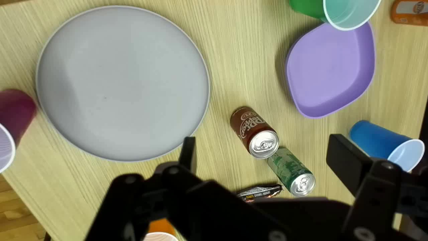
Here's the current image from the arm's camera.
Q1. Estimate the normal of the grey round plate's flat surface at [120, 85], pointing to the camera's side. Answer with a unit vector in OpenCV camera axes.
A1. x=0.23, y=0.42, z=-0.88

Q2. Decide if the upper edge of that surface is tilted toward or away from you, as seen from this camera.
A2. toward me

